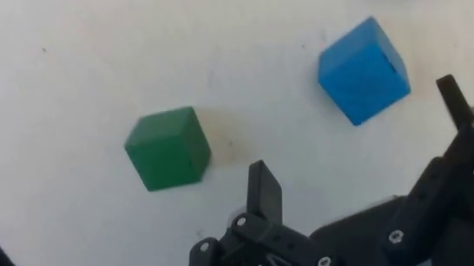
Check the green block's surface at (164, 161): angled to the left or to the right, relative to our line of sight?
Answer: left
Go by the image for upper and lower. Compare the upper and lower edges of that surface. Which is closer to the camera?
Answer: upper
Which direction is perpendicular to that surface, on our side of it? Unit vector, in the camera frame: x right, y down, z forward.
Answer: x=-0.16, y=0.47, z=-0.87
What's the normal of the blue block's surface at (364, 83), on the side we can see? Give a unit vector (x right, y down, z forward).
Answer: x=-0.16, y=0.48, z=-0.86
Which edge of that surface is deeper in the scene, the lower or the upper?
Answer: lower
